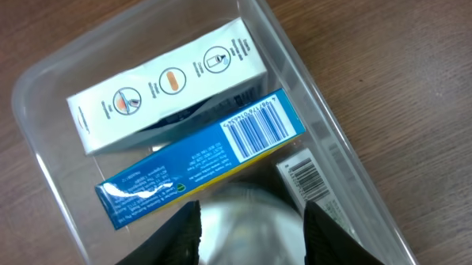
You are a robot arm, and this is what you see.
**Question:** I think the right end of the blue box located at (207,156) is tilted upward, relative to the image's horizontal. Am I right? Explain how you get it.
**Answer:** Ends: right (295,110); left (105,209)
Result: yes

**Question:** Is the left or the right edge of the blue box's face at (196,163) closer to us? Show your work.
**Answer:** Normal (right, down, forward): (-0.13, -0.02, -0.99)
Result: right

